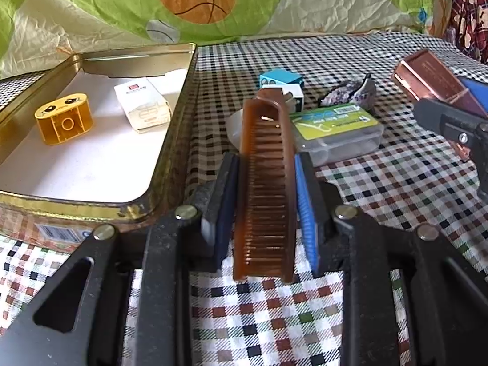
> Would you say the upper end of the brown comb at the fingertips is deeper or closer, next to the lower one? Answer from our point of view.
deeper
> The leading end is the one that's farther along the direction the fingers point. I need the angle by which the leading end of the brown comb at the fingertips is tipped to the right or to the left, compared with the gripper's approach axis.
1° right
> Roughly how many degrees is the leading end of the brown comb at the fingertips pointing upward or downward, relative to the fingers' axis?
33° up
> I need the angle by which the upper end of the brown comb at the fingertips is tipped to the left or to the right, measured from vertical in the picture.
1° right
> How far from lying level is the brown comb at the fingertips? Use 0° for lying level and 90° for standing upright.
23°
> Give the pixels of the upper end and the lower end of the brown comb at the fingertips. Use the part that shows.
<267, 88> and <264, 282>
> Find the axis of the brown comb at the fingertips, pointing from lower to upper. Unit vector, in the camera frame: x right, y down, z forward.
[0.06, -0.93, 0.37]
